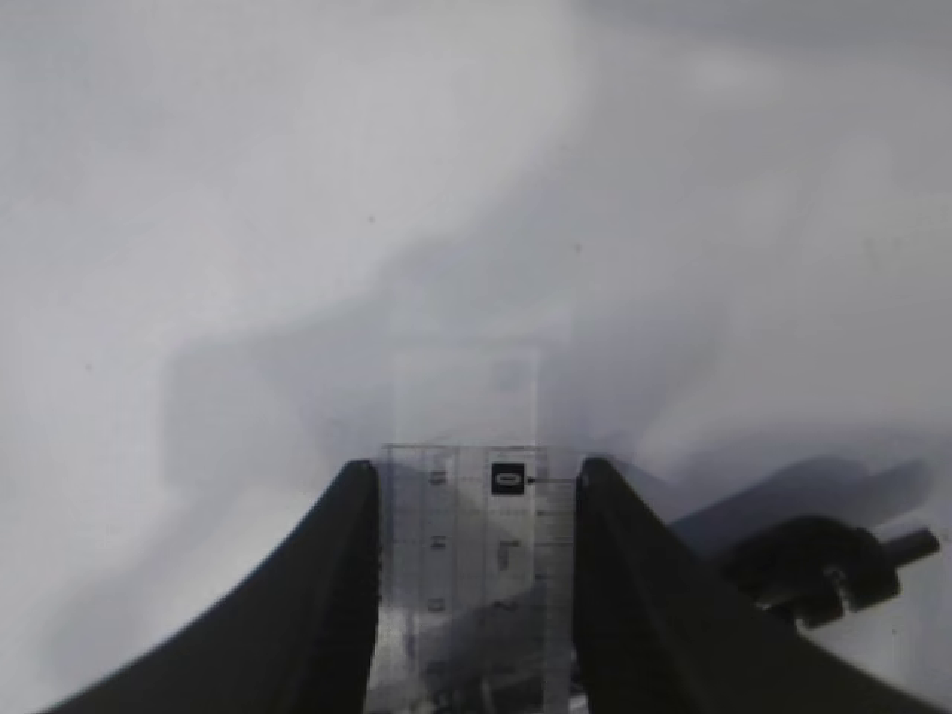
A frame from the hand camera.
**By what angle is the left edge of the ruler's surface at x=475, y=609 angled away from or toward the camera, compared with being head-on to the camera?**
2° away

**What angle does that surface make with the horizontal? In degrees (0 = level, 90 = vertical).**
3°

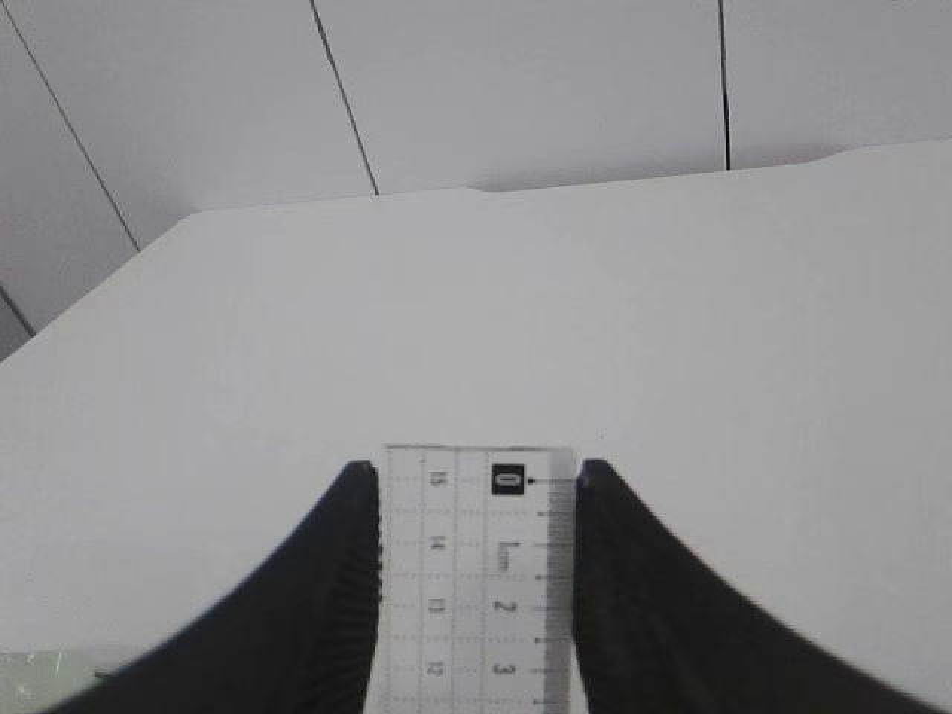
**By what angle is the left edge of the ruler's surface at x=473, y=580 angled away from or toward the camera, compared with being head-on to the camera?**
9° away

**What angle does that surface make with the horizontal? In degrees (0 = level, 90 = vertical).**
57°

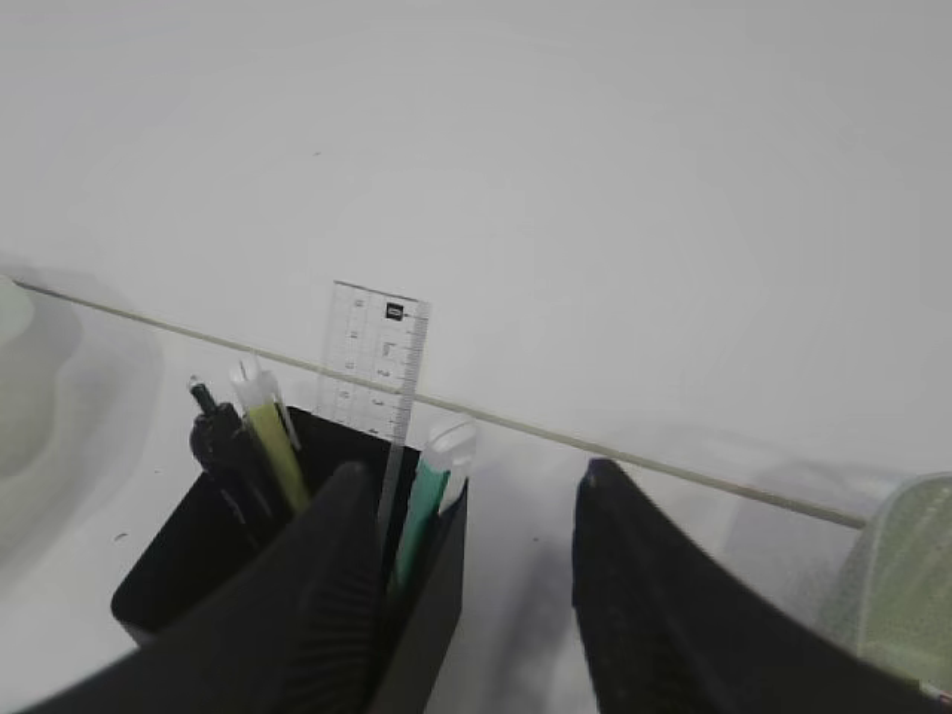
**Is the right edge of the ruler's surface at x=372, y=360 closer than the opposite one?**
yes

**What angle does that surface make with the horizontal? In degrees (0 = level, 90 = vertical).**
63°

